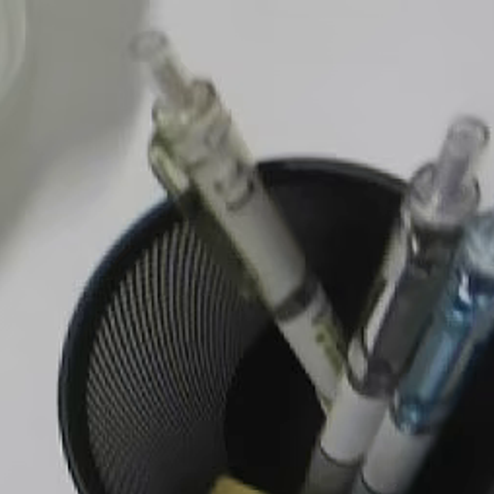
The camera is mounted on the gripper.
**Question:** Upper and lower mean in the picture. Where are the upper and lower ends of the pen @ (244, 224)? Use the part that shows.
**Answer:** (130, 42) and (349, 389)

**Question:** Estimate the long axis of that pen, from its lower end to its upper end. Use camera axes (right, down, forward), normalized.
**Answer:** (-0.42, -0.64, -0.64)

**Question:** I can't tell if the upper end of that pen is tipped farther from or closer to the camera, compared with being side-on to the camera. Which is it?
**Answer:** Closer

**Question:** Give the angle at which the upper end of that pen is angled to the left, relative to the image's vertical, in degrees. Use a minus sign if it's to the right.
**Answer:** 32

